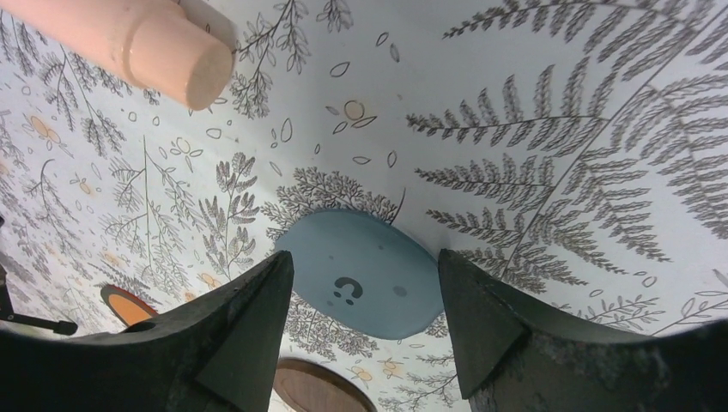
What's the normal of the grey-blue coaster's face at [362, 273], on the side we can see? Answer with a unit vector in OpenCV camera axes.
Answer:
(-0.39, 0.56, -0.74)
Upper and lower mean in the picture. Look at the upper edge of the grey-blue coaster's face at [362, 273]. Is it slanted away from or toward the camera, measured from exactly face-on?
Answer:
toward
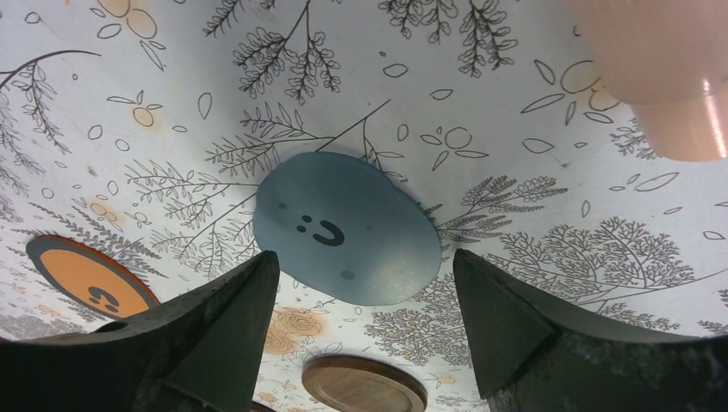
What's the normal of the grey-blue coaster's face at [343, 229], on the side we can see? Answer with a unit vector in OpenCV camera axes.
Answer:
(-0.21, 0.65, -0.73)
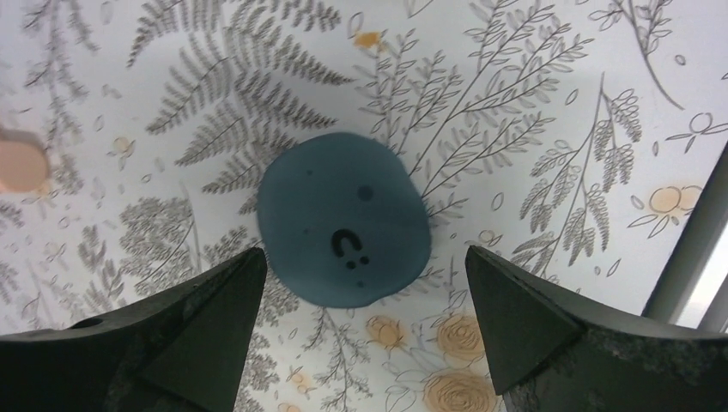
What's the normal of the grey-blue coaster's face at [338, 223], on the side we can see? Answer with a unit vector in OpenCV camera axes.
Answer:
(-0.21, 0.36, -0.91)
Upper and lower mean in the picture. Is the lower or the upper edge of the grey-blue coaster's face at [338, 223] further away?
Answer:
lower
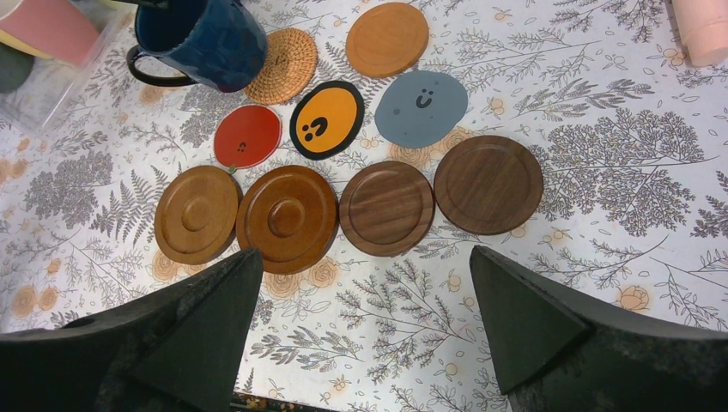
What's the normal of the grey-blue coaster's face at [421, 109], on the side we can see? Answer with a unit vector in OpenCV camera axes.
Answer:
(-0.31, -0.27, -0.91)
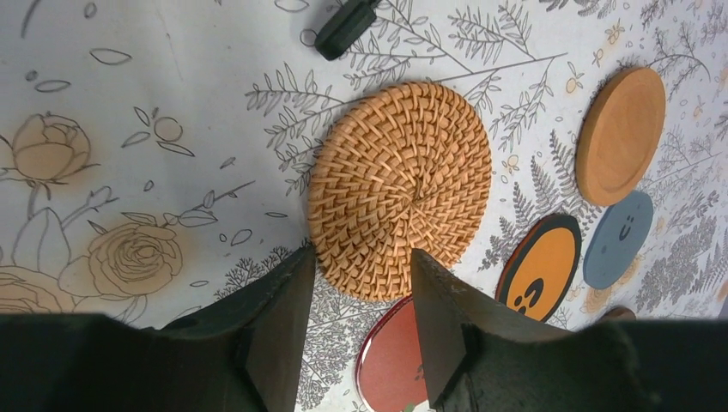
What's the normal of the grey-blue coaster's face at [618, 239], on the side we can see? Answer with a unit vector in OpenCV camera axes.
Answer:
(0.50, 0.30, -0.82)
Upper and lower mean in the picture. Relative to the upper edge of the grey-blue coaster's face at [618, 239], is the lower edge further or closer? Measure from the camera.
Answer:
further
